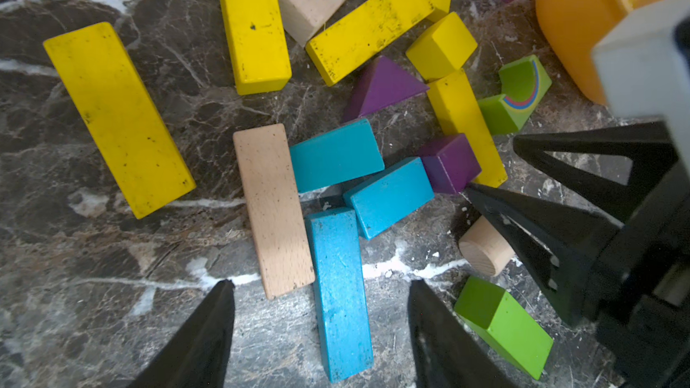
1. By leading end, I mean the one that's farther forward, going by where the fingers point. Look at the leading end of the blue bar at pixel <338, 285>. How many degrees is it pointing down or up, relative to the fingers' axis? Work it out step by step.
Ends: upper <329, 209>; lower <350, 380>
Axis, lower to upper (right, down, forward): x=-0.13, y=-0.98, z=-0.16
Fingers: x=-0.07, y=-0.61, z=0.79
Result: Up by 61°
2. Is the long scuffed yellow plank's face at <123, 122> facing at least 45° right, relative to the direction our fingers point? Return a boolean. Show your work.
Normal (right, down, forward): x=0.41, y=0.08, z=-0.91
Fingers: x=-0.07, y=-0.61, z=0.79
Result: False
